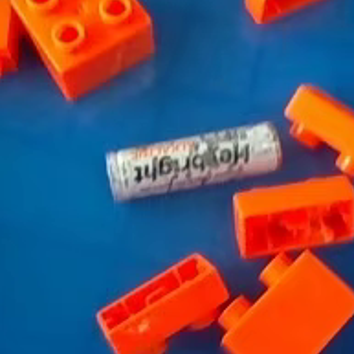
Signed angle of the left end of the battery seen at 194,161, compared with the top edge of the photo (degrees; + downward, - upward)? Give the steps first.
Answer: Ends: left 108,176; right 280,146
Result: 10
